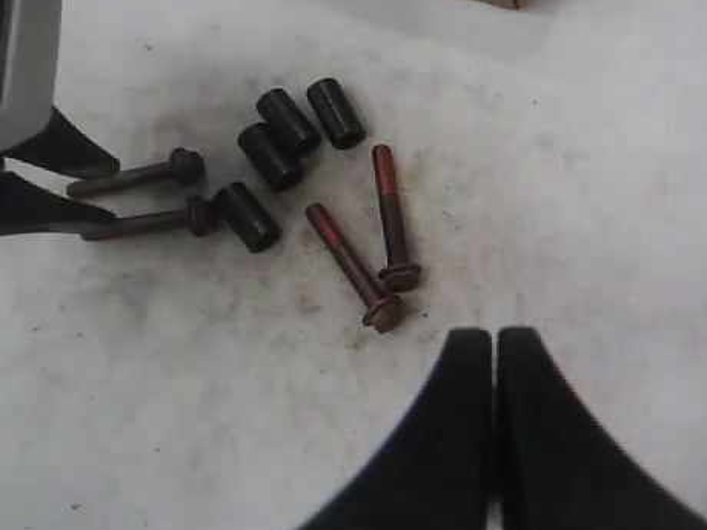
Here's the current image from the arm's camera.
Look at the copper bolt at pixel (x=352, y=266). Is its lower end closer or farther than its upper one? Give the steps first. Ends: lower (x=395, y=327); upper (x=309, y=206)
Axis, upper to lower (right, down, forward): (0.53, 0.75, -0.40)
Result: Closer.
